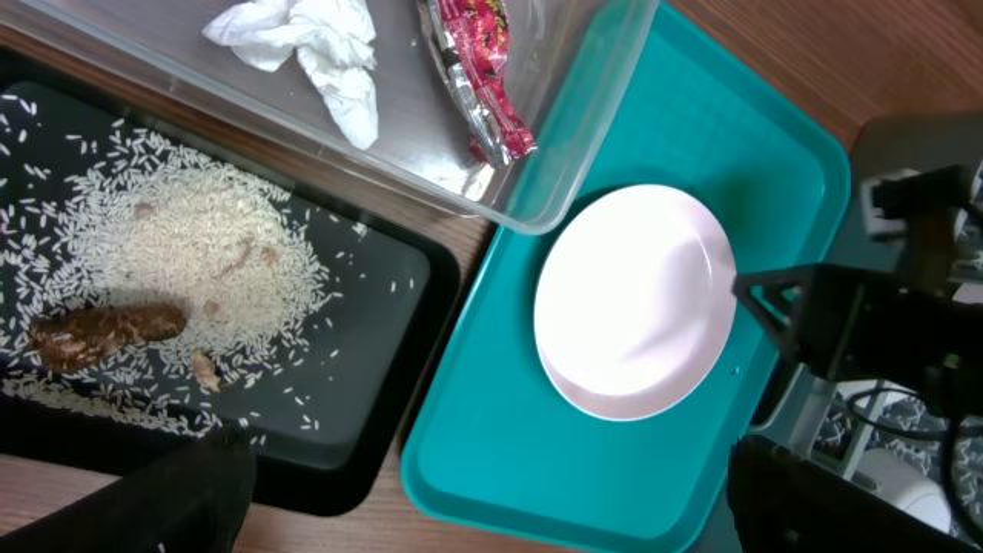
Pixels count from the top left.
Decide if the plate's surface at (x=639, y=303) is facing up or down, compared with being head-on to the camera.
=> down
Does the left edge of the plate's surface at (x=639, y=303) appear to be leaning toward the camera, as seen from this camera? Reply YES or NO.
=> YES
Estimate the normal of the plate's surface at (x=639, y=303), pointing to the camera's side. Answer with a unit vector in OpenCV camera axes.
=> [0.33, 0.17, -0.93]
